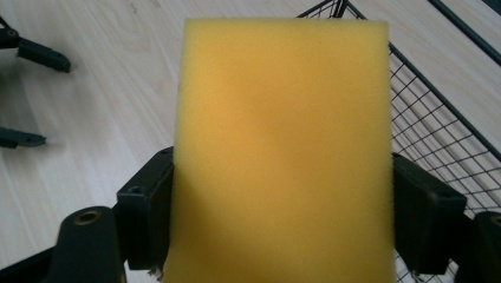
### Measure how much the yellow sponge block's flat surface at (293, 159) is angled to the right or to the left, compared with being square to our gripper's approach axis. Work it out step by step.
Normal (right, down, forward): (-0.02, -0.05, -1.00)
Fingers: (-0.01, -0.30, 0.96)
Result: 2 degrees left.

